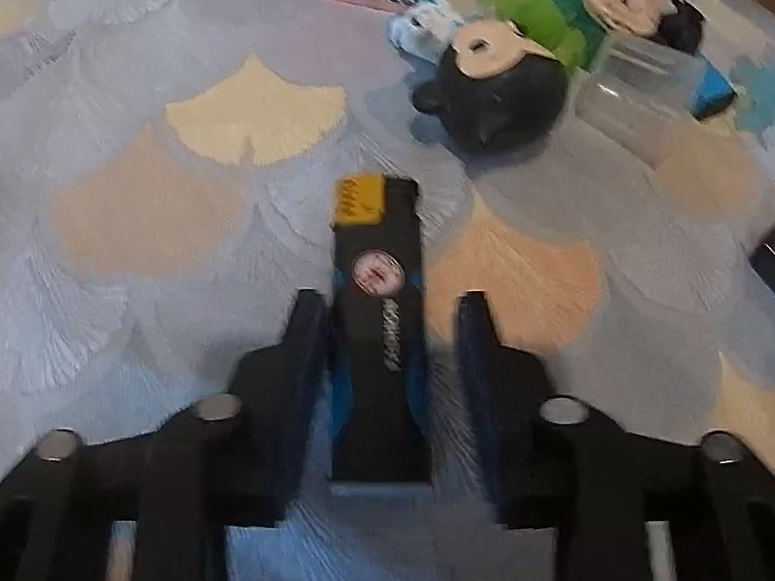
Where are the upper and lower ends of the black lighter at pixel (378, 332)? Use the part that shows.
(381, 172) and (375, 490)
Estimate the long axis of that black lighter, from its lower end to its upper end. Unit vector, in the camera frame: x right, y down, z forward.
(0.01, -0.90, 0.43)
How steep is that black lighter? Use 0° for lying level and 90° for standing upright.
1°
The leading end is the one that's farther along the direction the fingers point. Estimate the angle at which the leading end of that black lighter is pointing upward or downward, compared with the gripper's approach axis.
37° upward
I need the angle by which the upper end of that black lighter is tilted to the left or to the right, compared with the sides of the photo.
1° to the right
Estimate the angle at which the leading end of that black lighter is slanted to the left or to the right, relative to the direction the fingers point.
1° to the right
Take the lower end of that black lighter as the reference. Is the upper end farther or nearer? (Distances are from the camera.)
Farther
